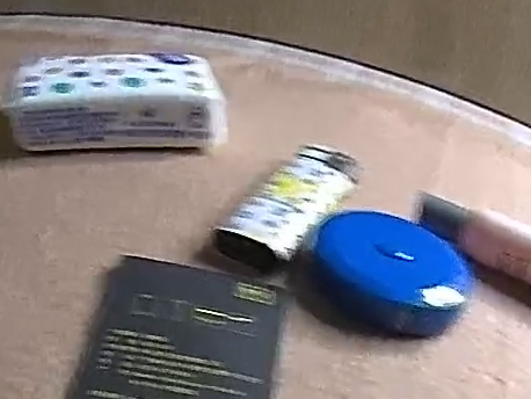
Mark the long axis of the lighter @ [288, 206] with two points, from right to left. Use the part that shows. [346, 152] and [231, 262]
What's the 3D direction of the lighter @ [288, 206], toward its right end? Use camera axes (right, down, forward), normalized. [0.44, -0.42, 0.79]
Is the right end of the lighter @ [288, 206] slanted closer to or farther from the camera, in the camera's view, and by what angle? farther by 54°
